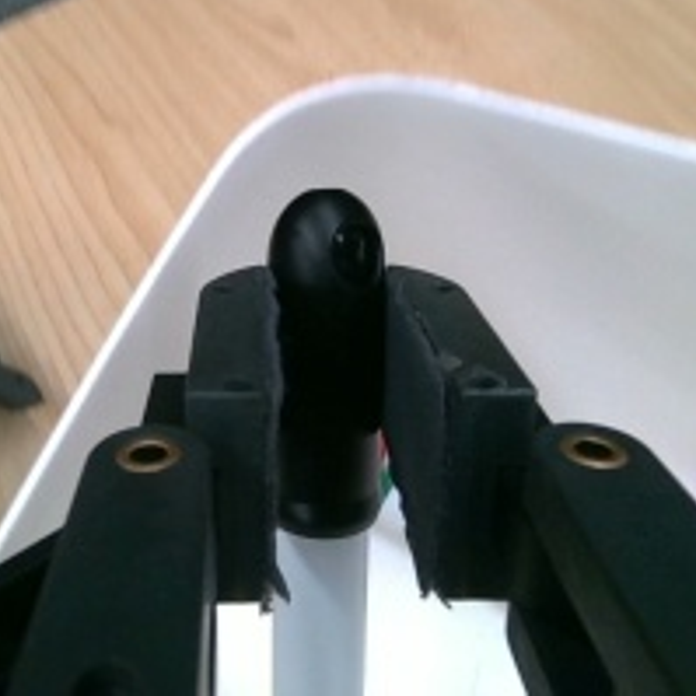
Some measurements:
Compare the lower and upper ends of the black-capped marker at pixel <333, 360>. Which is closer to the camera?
the upper end
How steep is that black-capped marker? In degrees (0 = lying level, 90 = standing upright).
37 deg
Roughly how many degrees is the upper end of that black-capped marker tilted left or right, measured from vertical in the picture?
0 deg
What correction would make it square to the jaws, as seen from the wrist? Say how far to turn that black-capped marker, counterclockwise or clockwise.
turn it 1 deg clockwise
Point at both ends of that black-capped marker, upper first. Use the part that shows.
<333, 190> and <331, 537>
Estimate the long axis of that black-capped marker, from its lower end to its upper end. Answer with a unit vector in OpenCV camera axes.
(0.01, -0.97, -0.26)
